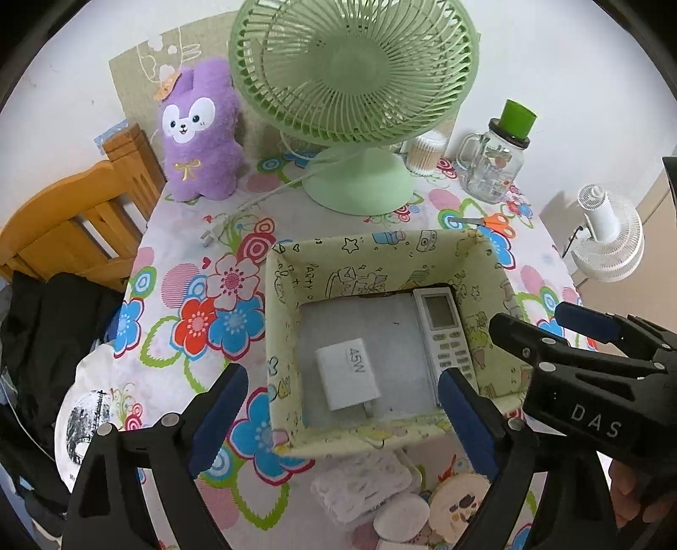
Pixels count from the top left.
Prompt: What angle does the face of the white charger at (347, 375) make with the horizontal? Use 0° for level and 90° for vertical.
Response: 2 degrees

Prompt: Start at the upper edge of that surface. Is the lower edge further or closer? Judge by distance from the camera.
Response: Closer

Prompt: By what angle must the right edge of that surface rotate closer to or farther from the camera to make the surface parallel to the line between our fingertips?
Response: 0 degrees

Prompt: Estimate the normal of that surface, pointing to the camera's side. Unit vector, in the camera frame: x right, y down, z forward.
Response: x=0.01, y=-0.52, z=-0.86

